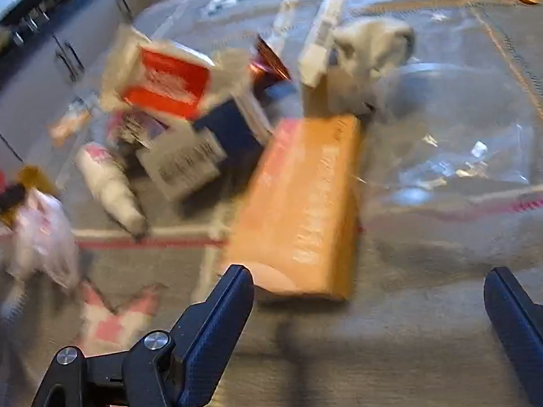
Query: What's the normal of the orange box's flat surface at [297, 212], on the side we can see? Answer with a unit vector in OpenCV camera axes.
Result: (-0.30, -0.58, -0.76)
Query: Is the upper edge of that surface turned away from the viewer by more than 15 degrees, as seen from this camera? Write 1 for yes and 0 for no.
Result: 1
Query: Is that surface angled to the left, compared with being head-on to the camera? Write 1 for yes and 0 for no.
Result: 1
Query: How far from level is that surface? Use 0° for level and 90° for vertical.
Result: 3 degrees
